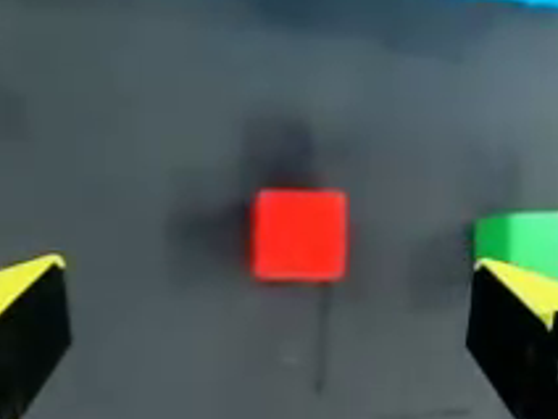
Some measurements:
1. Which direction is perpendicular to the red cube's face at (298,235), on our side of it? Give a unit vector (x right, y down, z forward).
x=0.16, y=-0.08, z=-0.98
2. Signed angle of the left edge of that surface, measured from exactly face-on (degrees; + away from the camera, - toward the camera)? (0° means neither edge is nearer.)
-11
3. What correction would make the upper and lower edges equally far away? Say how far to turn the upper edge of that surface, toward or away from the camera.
Turn it 2° toward the camera
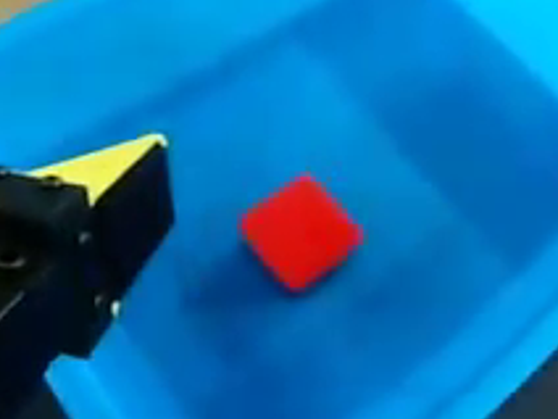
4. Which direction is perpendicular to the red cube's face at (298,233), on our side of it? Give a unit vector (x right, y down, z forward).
x=0.01, y=-0.24, z=-0.97
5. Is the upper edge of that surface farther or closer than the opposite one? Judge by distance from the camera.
Farther
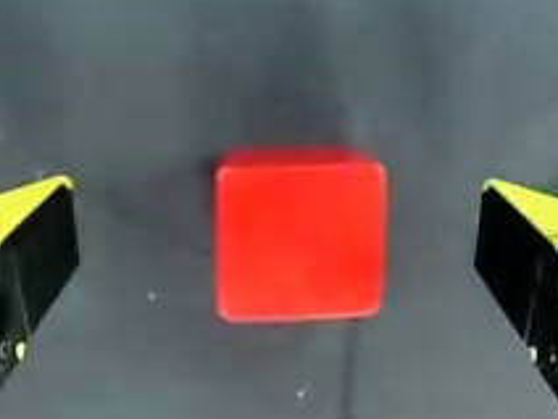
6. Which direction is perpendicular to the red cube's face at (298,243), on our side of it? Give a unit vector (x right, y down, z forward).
x=0.08, y=0.22, z=-0.97
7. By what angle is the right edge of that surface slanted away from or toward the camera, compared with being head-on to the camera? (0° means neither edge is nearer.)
7° away
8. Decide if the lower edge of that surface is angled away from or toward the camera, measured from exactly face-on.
Away
